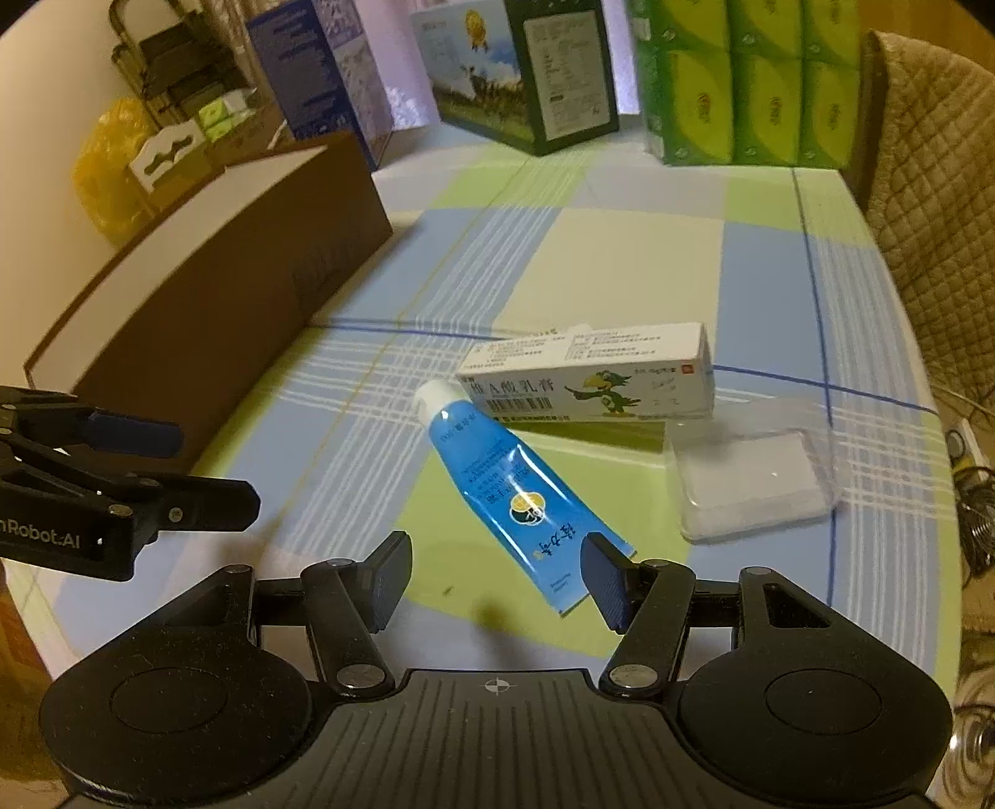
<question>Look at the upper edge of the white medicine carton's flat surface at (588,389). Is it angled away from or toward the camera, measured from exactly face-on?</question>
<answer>toward the camera</answer>
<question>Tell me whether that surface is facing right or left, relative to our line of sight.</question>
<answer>left</answer>
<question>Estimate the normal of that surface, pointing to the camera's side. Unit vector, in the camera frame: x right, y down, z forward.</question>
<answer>(-0.37, 0.72, -0.59)</answer>
